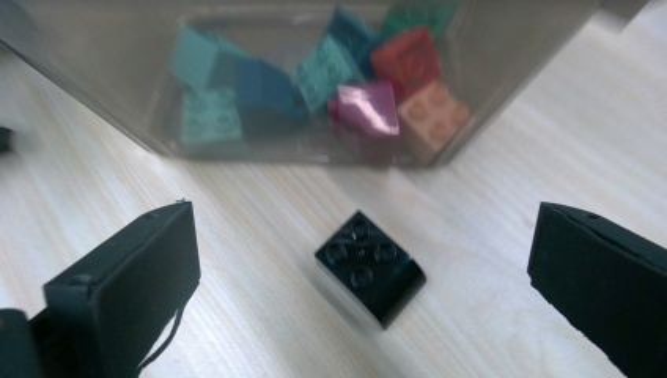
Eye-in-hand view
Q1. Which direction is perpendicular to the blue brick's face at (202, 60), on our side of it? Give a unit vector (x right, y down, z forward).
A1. x=-0.07, y=0.95, z=-0.31

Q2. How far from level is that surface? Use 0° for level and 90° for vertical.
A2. 85 degrees

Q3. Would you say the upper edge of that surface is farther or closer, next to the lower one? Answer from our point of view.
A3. closer

